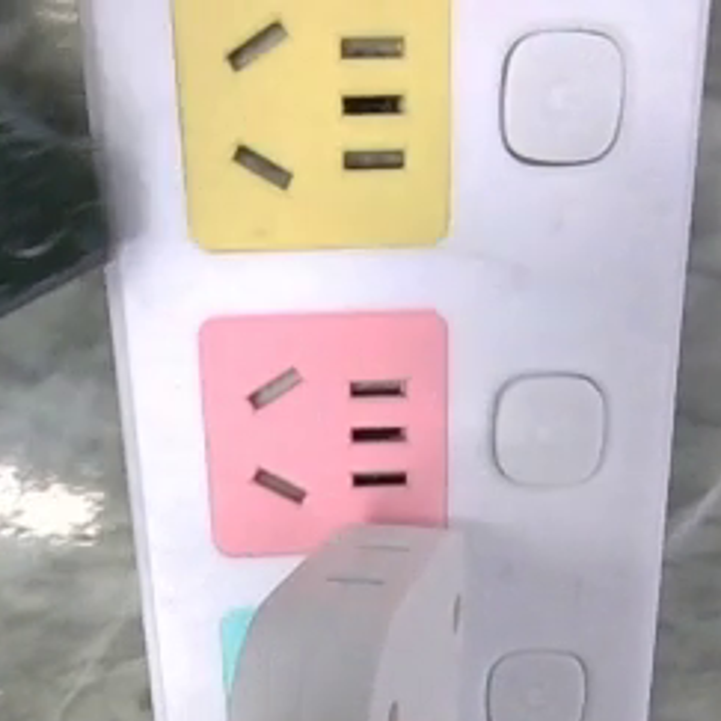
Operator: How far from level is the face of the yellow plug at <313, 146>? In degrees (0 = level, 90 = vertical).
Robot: 0 degrees.
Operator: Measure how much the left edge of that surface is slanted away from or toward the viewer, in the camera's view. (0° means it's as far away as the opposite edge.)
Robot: 0 degrees.
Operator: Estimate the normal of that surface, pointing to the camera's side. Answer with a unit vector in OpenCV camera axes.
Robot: x=0.04, y=0.16, z=-0.99
